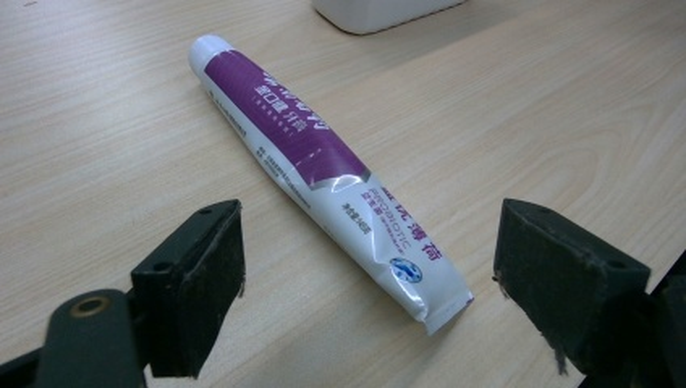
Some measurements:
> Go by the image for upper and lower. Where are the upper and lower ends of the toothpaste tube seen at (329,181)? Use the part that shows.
(197,39) and (455,316)
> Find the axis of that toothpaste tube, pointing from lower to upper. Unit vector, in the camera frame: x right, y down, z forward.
[-0.62, -0.66, 0.43]
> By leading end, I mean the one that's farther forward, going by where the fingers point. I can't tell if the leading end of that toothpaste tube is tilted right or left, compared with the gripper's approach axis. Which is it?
Left
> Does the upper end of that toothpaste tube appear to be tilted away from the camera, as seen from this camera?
Yes
